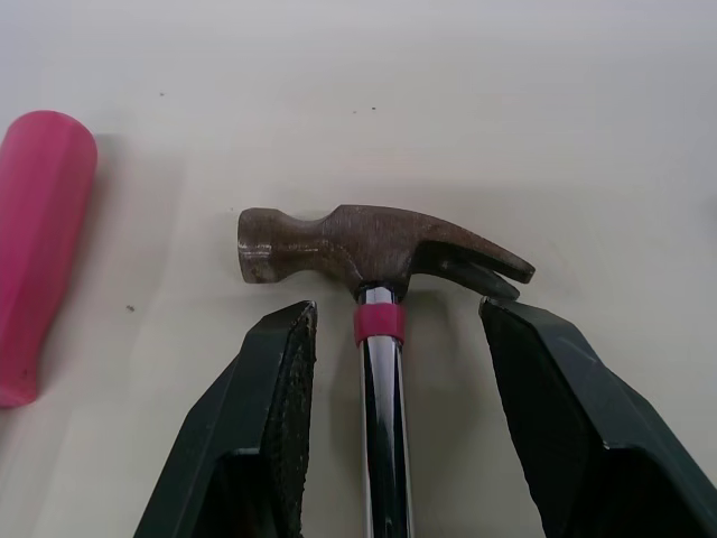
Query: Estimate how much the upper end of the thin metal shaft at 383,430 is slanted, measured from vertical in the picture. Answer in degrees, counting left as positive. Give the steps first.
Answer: Ends: upper 379,336; lower 388,537
Result: 3
